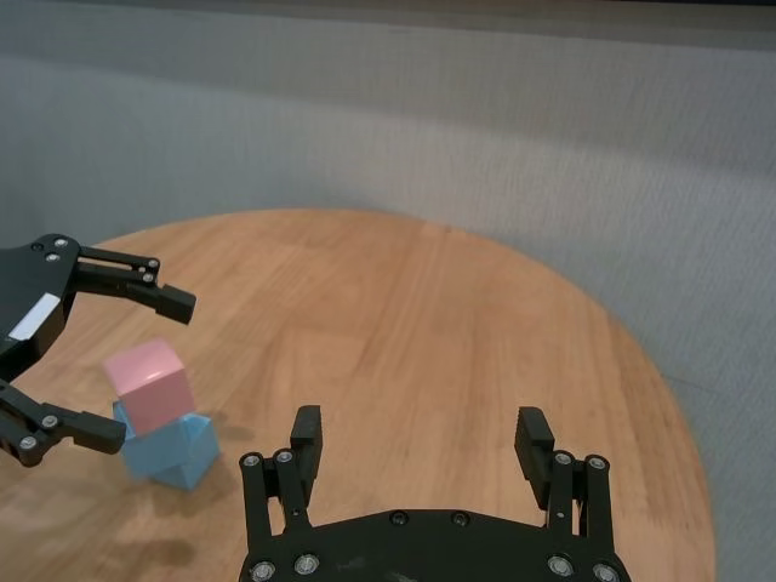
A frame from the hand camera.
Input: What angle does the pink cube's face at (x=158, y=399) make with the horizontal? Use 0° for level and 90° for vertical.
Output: 89°
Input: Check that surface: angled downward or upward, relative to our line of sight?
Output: down
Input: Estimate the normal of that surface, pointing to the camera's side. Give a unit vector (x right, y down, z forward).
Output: x=0.62, y=0.43, z=-0.66
